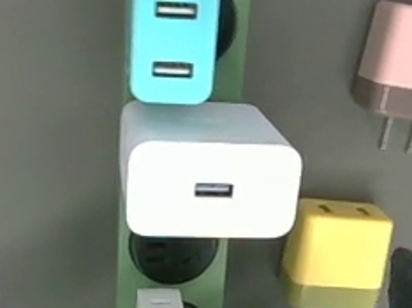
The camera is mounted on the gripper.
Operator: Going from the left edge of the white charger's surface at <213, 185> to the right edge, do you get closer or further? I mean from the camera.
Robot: Further
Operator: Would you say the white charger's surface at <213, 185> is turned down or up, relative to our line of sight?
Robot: Down
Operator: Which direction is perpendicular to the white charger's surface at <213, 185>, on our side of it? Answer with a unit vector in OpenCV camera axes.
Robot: (0.15, 0.33, -0.93)
